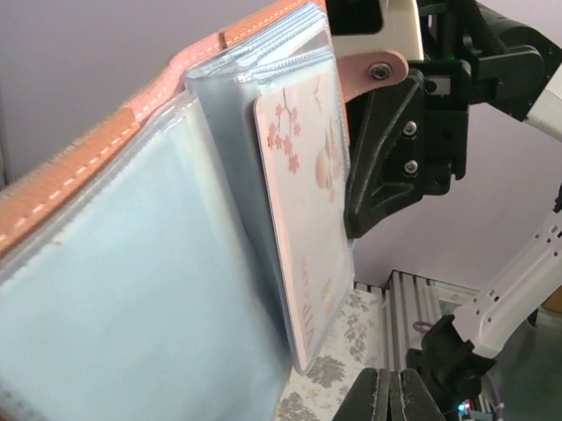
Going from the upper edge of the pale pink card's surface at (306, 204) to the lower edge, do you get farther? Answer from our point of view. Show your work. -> Normal (right, down, forward): [0.89, 0.09, -0.46]
Result: yes
